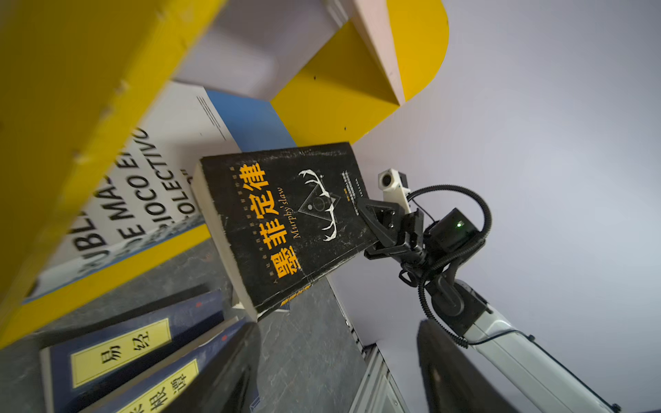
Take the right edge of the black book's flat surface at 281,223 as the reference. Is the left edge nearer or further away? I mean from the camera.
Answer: nearer
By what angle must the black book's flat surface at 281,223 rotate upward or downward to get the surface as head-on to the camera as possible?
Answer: turn it downward by 17 deg
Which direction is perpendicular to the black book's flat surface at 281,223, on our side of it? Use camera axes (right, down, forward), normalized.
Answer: (0.63, -0.31, -0.71)
